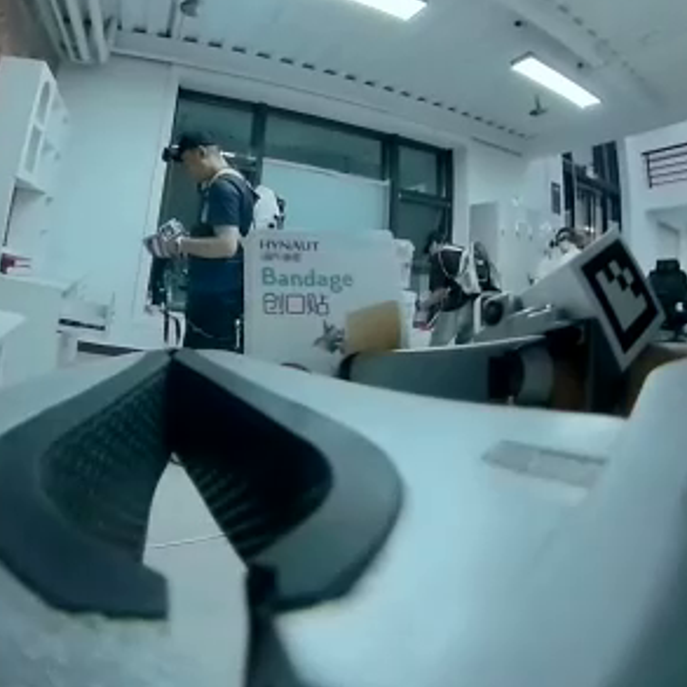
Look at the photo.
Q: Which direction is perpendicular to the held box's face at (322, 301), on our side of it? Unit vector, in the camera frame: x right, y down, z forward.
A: [0.31, 0.01, -0.95]
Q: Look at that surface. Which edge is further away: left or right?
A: Right.
